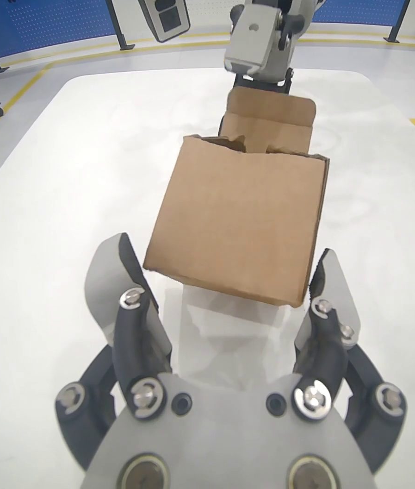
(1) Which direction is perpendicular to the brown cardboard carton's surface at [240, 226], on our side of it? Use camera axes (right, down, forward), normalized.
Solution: (-0.15, -0.27, -0.95)
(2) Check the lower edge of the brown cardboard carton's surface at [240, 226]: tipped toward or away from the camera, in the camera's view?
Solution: Toward the camera
